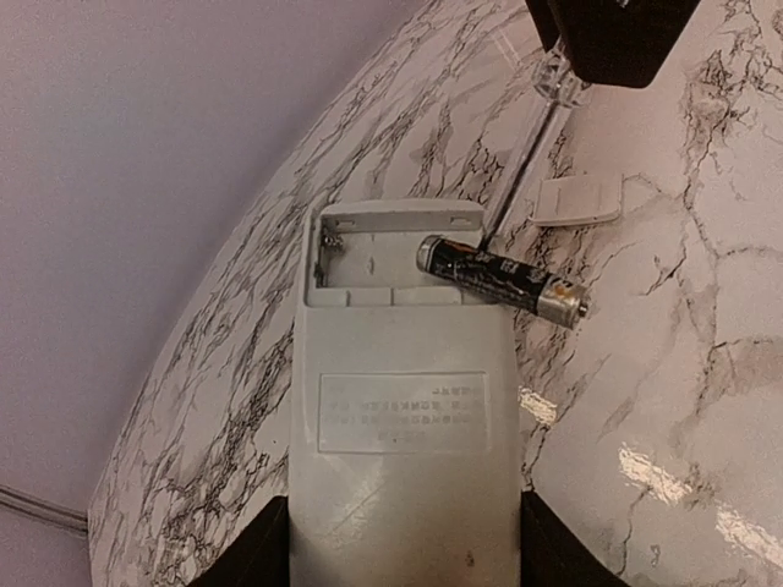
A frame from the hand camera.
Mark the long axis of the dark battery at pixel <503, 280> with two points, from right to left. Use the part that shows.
<587, 311> and <418, 250>

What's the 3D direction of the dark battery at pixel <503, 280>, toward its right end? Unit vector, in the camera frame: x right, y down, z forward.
(0.75, 0.32, -0.57)

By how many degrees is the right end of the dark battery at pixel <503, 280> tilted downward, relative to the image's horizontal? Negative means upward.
20

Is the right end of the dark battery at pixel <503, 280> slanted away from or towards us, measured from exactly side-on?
towards

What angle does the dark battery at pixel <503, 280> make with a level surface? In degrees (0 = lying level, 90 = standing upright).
15°

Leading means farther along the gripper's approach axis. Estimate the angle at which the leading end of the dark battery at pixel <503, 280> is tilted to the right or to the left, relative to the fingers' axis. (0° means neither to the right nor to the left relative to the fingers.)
left by 50°

